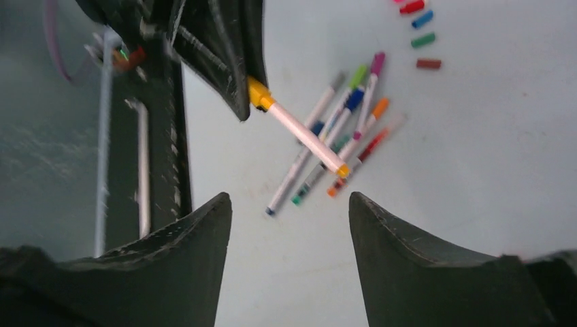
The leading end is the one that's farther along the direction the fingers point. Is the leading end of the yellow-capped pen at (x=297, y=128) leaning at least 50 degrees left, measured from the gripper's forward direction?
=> Nope.
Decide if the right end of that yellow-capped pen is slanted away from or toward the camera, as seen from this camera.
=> Toward.
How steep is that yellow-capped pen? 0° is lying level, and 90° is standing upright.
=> 4 degrees.
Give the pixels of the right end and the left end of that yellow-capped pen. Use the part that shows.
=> (x=348, y=174) and (x=244, y=82)
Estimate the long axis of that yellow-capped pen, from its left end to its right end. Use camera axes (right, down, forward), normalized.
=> (0.64, 0.63, -0.43)
